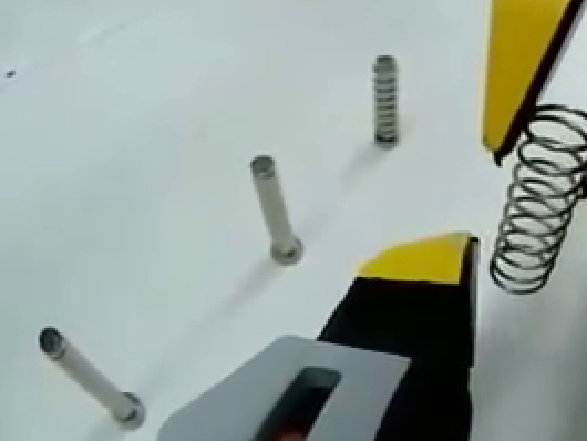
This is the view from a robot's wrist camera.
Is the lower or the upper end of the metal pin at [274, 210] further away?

The lower end

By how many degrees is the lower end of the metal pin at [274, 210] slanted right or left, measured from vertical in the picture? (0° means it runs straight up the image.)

16° right

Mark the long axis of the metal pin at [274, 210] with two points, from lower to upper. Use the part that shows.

[291, 264] and [260, 156]

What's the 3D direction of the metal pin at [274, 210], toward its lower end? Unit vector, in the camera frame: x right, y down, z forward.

[0.15, 0.66, 0.74]

